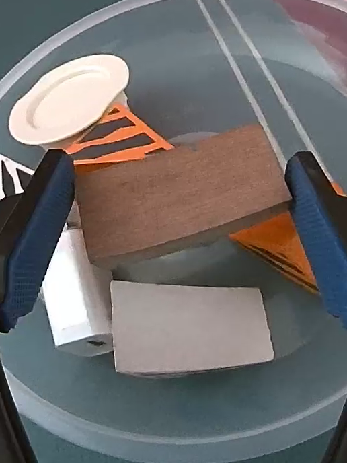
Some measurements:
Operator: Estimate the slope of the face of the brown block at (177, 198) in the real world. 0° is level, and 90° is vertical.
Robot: 13 degrees
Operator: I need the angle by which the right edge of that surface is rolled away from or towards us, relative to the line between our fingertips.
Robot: towards us by 4 degrees
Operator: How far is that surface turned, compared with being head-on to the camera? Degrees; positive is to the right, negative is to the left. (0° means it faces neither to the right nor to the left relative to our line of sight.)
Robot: -3
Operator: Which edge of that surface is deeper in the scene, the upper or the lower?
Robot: the upper edge
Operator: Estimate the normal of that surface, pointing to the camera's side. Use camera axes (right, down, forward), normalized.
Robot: x=-0.07, y=-0.27, z=-0.96
